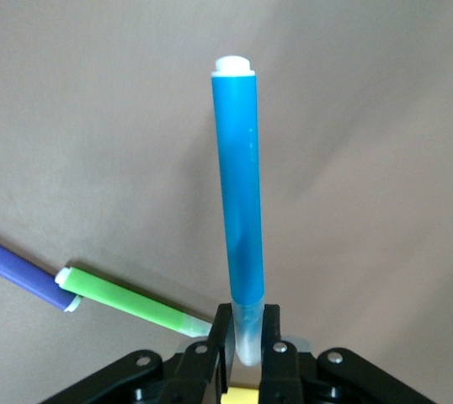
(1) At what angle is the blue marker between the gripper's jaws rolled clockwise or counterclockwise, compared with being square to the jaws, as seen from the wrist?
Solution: Counterclockwise by 1°.
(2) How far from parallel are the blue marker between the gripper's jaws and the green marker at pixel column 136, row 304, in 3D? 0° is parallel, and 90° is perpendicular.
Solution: 50°.
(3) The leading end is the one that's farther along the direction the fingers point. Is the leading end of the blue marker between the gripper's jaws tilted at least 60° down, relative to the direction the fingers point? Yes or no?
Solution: Yes.
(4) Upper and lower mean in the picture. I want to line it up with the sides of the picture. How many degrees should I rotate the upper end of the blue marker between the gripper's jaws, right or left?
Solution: Turn it right by 4°.
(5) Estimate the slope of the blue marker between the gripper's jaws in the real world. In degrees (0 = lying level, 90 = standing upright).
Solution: 3°.
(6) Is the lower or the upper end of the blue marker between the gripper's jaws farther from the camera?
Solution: The lower end.
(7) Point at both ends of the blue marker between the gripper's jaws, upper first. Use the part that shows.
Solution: column 232, row 55 and column 252, row 365
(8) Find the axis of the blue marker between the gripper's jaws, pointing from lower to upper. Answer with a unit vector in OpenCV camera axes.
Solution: [-0.07, -0.90, -0.42]
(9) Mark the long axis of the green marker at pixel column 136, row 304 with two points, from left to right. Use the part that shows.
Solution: column 57, row 273 and column 208, row 333
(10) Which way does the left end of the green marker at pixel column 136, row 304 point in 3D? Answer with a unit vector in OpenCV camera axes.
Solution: [-0.81, -0.50, -0.31]
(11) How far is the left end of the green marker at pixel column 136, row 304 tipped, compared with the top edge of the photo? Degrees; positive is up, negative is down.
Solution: 22
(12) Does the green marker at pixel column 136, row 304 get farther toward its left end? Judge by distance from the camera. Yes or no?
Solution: No.
